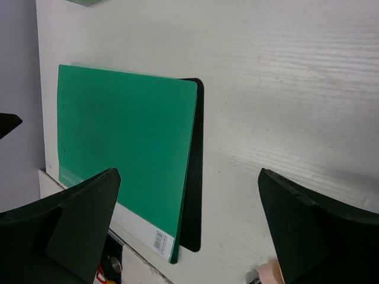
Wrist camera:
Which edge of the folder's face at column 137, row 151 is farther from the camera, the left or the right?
Left

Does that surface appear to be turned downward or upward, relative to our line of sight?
Down

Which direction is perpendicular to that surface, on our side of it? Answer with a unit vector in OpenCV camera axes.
x=-0.57, y=0.15, z=-0.81

